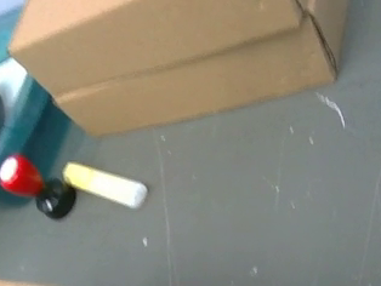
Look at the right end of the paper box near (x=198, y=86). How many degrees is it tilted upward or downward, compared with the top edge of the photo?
14° upward
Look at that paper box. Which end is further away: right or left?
the left end
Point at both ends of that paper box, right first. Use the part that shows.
(x=350, y=48) and (x=62, y=121)
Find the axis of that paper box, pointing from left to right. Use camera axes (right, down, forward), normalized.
(0.84, -0.13, -0.52)
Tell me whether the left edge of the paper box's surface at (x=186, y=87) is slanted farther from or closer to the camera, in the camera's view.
farther from the camera
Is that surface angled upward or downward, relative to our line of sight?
downward
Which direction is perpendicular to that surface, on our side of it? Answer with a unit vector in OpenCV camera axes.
(-0.23, 0.80, -0.56)
